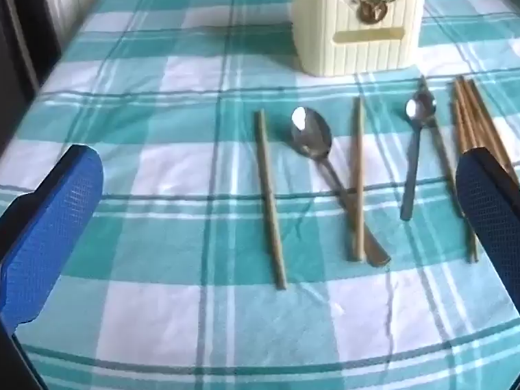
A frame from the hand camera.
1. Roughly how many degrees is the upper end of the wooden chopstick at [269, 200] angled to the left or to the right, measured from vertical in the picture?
to the left by 8 degrees
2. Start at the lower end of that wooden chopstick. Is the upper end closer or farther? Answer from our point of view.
farther
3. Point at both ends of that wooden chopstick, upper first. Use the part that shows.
[257, 110] and [282, 289]
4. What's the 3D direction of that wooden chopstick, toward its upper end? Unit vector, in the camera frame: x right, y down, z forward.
(-0.08, -0.76, 0.64)
